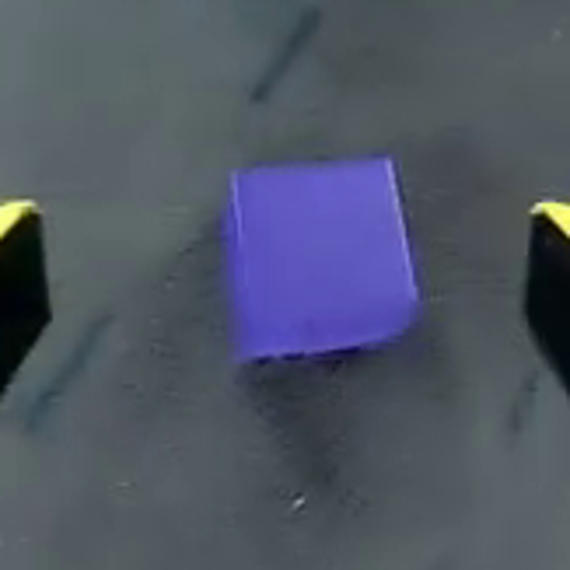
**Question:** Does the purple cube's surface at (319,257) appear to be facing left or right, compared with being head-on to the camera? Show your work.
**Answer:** Normal (right, down, forward): [0.10, -0.23, -0.97]
Result: right

